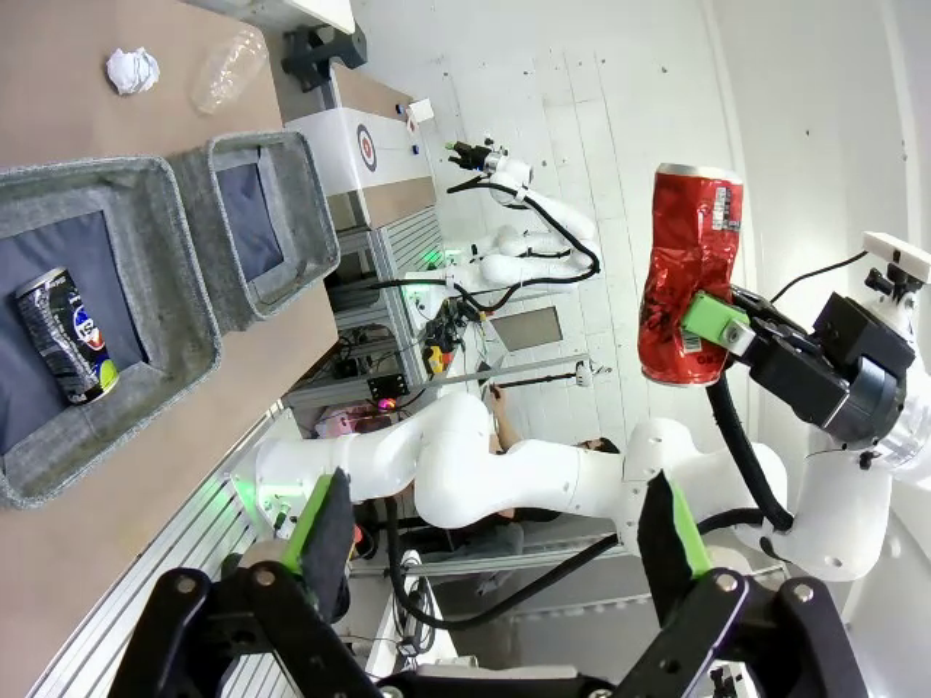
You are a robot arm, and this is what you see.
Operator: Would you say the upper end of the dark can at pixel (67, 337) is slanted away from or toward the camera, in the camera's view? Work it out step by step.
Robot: Ends: upper (36, 276); lower (100, 397)
Axis, lower to upper (right, down, forward): x=-0.22, y=-0.83, z=-0.50
Result: Toward.
